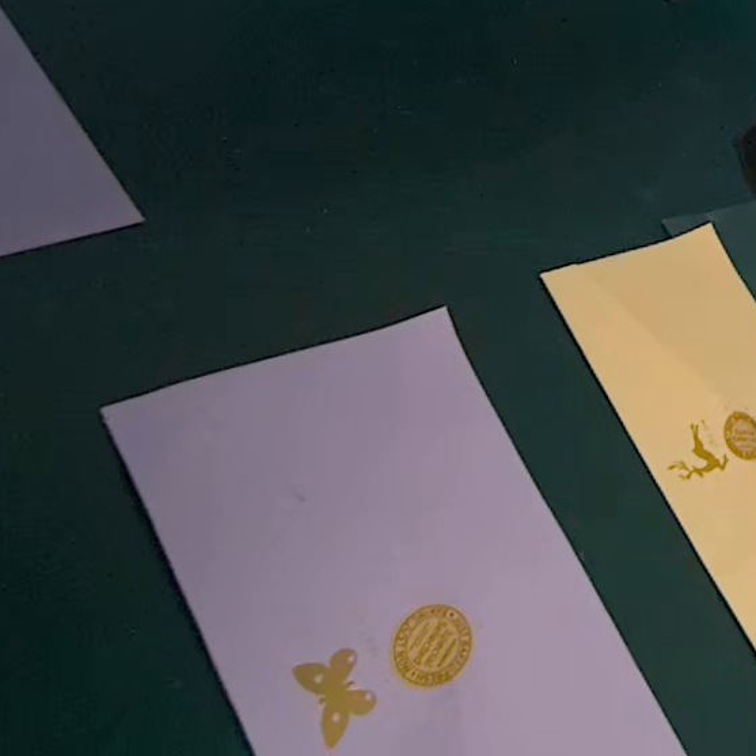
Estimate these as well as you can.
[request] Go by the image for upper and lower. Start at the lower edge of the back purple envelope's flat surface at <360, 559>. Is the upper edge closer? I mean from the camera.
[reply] no
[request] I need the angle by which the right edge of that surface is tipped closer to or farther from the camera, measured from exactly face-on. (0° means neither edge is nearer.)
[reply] farther by 24°
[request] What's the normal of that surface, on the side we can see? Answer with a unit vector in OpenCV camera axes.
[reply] (0.39, -0.48, -0.78)
